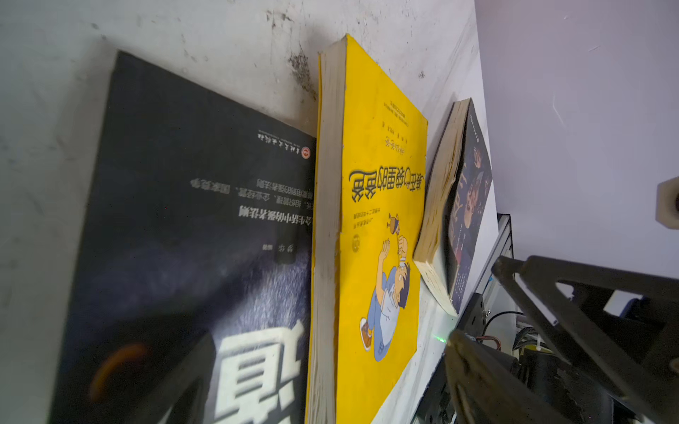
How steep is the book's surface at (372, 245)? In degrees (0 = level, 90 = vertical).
9 deg
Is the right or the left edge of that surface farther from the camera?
The right edge
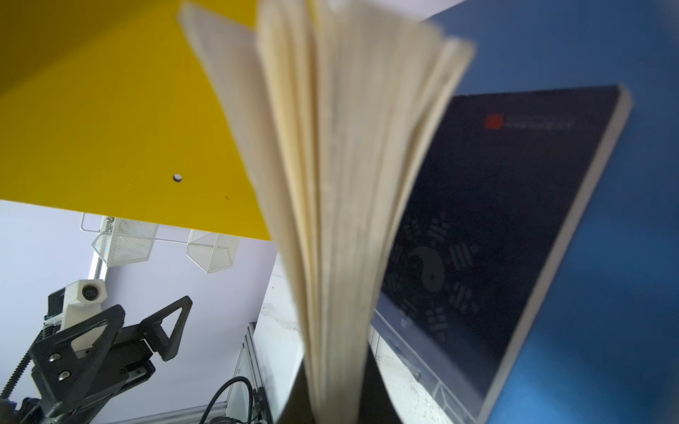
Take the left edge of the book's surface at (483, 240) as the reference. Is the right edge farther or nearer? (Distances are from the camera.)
Nearer
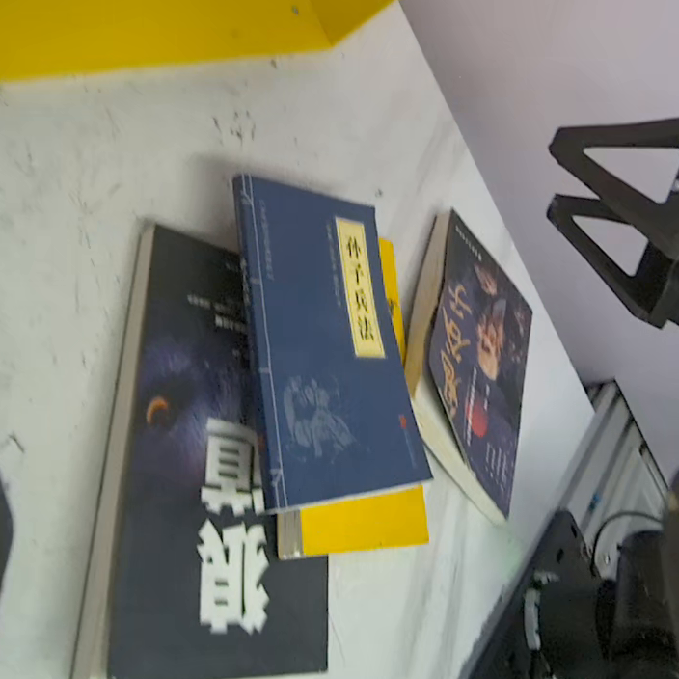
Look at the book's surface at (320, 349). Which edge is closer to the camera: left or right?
The left edge
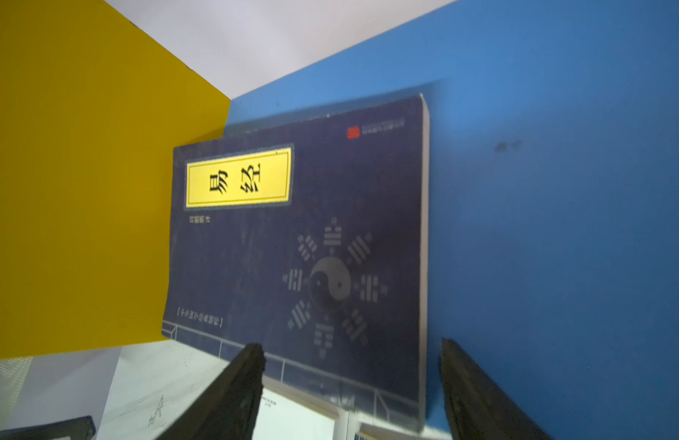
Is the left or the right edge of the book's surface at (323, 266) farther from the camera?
The left edge
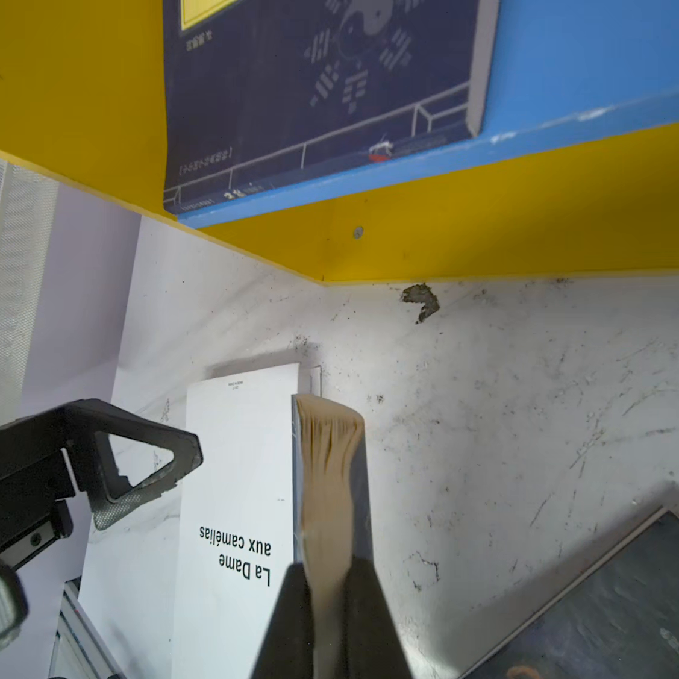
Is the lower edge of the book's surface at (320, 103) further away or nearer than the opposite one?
Nearer
